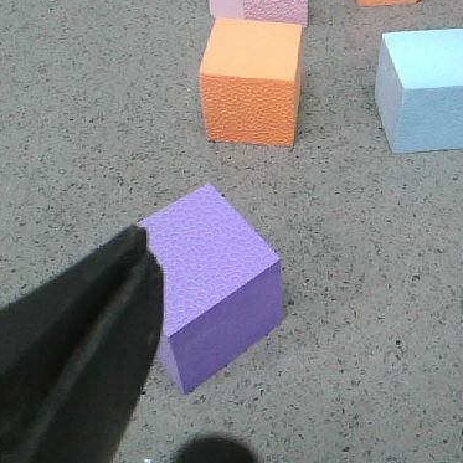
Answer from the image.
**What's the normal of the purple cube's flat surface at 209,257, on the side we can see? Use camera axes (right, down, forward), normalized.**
[-0.07, -0.59, -0.81]

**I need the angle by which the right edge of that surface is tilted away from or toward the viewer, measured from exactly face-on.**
toward the viewer by 7 degrees

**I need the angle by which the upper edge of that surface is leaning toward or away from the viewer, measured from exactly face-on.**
away from the viewer by 34 degrees

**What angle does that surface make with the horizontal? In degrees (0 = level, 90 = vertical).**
0 degrees

